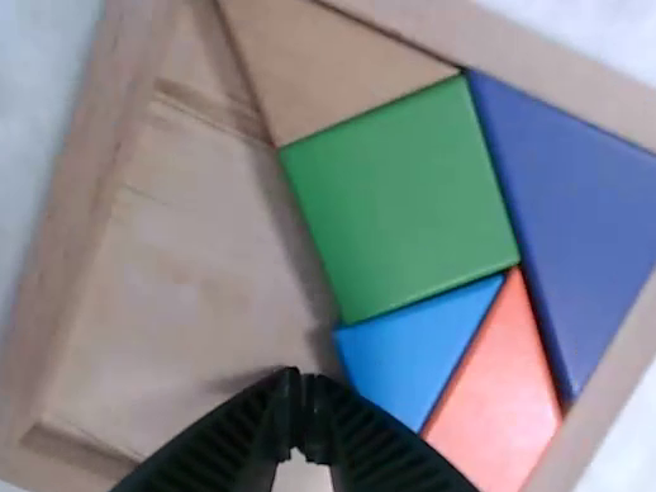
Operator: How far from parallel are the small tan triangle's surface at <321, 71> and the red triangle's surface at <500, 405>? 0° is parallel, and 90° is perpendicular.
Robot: 5 degrees
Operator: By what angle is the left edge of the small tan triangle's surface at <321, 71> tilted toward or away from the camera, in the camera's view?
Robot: Away by 5 degrees
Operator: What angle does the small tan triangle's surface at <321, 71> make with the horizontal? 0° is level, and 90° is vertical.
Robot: 1 degree
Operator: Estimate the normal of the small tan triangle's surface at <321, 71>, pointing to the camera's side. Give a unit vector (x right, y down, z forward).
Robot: (-0.07, 0.10, -0.99)
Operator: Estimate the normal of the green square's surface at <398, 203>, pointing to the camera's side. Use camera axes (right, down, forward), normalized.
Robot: (-0.05, 0.09, -0.99)
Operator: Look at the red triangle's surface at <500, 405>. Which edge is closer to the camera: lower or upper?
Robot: Upper
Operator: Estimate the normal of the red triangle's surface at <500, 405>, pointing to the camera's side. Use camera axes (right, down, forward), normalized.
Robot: (-0.01, 0.16, -0.99)
